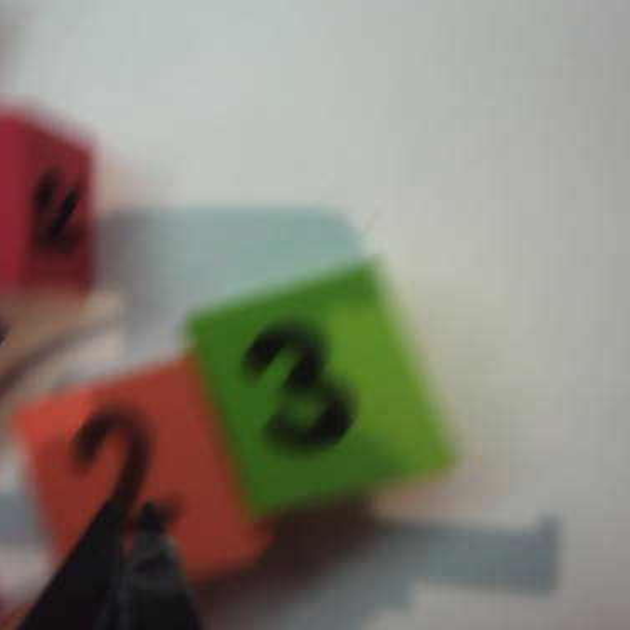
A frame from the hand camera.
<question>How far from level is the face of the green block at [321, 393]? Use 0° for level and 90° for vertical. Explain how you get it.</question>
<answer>Normal (right, down, forward): x=-0.09, y=0.01, z=-1.00
Up: x=-0.07, y=0.01, z=-1.00
Result: 1°</answer>
